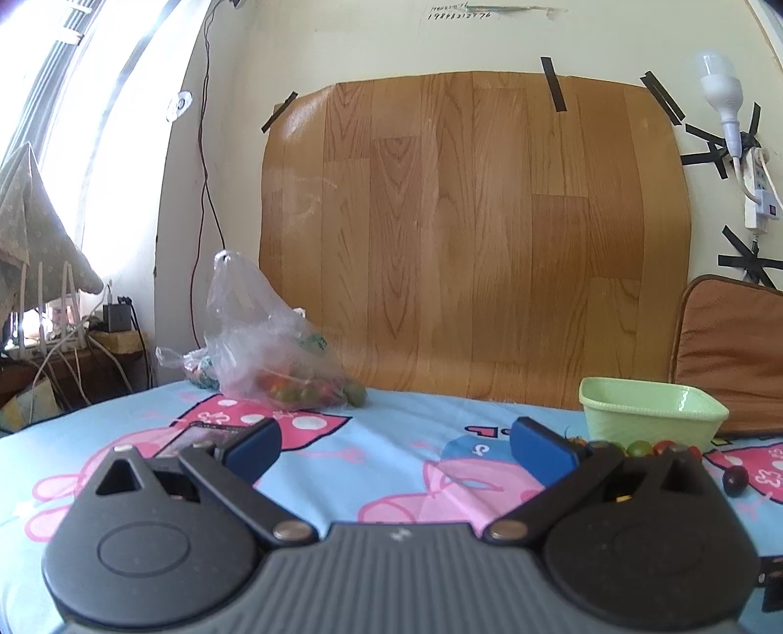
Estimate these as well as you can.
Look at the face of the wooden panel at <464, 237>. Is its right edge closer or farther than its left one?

closer

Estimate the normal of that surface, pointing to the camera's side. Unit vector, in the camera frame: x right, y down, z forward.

x=-0.34, y=0.10, z=-0.94

